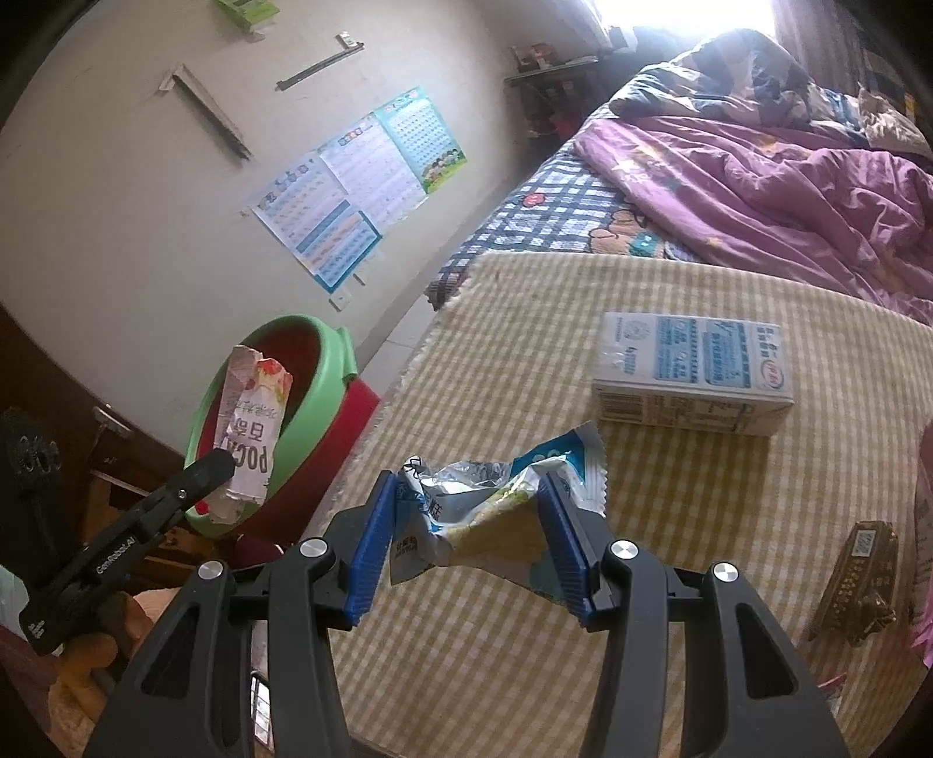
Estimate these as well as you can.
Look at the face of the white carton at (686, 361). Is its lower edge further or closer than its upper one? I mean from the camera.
closer
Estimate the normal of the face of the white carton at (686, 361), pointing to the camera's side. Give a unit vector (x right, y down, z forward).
[-0.40, -0.54, -0.74]
